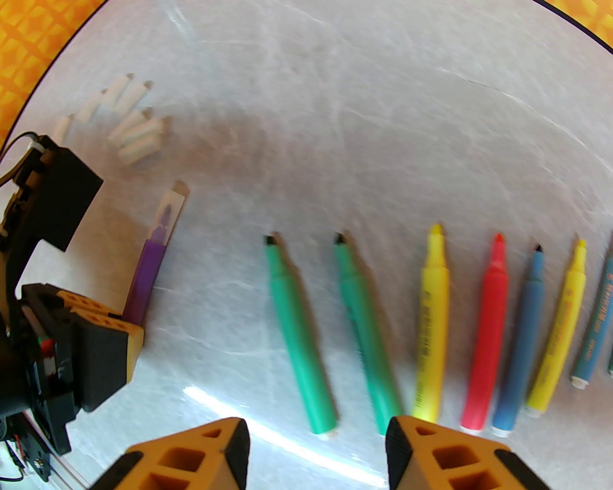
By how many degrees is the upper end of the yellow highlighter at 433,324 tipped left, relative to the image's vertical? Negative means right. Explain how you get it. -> Ends: upper 434,224; lower 423,422
Result: -3
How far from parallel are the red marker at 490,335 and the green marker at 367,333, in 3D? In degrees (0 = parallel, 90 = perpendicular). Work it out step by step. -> Ends: upper 497,233; lower 469,433
Axis, lower to upper (right, down, forward): x=0.16, y=-0.97, z=0.20
Other ends: upper 337,234; lower 393,431
Other axis, lower to upper: x=-0.27, y=-0.94, z=0.22
Result: 25 degrees
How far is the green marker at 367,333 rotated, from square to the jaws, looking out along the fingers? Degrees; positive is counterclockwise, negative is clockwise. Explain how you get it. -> Ends: upper 337,234; lower 393,431
Axis, lower to upper (right, down, forward): x=-0.27, y=-0.94, z=0.22
Fingers: x=0.01, y=-0.41, z=0.91
Result: 19
